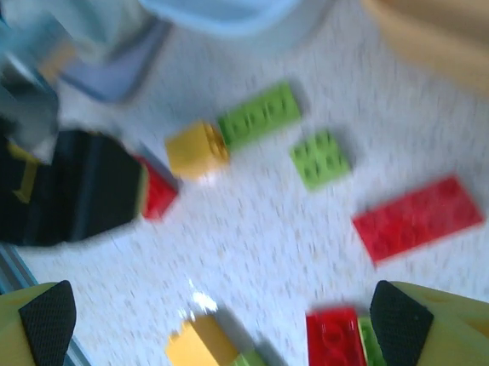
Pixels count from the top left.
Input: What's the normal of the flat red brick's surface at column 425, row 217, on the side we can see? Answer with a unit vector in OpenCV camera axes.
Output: x=-0.39, y=-0.17, z=-0.90
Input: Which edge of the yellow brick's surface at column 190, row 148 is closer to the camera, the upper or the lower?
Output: Lower
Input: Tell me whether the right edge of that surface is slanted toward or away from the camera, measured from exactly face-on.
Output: Toward
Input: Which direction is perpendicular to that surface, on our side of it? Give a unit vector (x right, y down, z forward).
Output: x=-0.40, y=-0.13, z=-0.91
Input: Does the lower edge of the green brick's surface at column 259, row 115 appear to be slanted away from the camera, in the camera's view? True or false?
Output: False
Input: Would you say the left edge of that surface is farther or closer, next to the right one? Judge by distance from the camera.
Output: Farther
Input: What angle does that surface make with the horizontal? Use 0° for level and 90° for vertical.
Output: 2 degrees
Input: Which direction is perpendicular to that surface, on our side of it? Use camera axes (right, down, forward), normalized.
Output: x=-0.36, y=-0.11, z=-0.93
